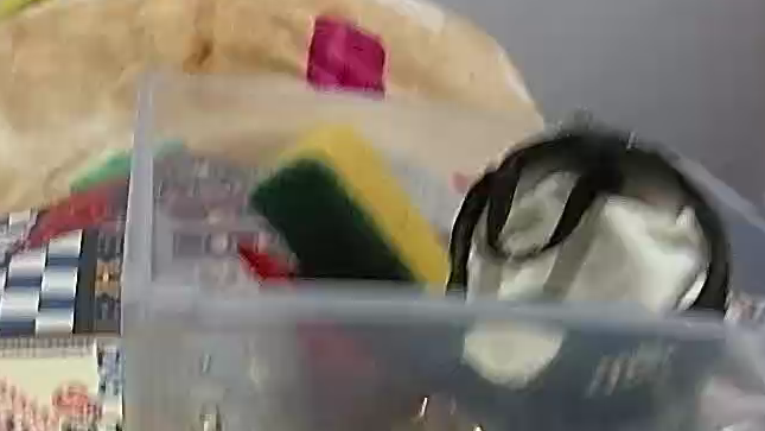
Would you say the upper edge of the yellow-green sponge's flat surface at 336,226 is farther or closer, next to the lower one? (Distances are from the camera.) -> closer
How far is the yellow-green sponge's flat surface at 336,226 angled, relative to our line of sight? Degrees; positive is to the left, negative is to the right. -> 8
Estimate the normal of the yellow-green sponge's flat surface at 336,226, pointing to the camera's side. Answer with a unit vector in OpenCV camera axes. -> x=-0.07, y=0.24, z=-0.97
